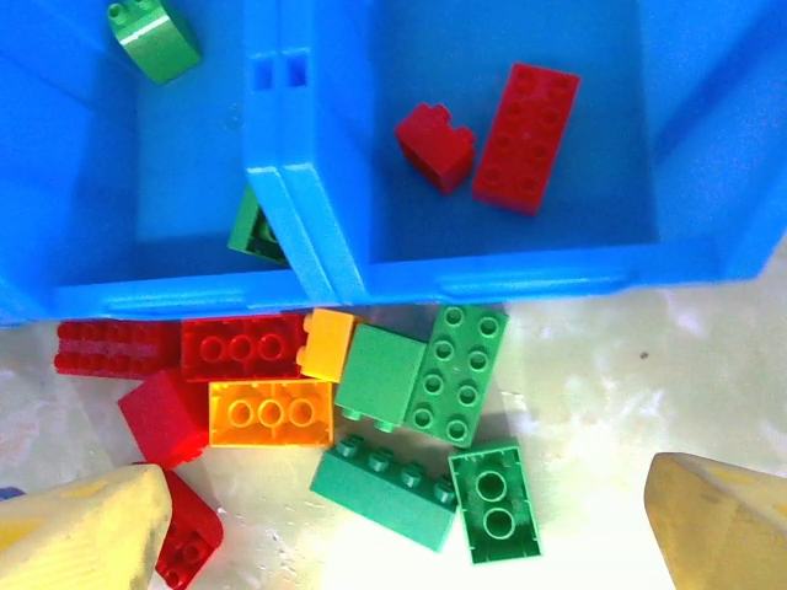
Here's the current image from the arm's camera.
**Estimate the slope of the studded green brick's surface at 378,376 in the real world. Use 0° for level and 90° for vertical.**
1 degree

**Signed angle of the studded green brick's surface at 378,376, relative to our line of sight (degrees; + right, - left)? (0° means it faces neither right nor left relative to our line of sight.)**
-13

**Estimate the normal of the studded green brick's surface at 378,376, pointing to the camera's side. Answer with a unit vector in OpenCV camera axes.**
(-0.19, -0.09, -0.98)

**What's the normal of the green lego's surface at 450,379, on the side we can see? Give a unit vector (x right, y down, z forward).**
(-0.20, -0.08, -0.98)

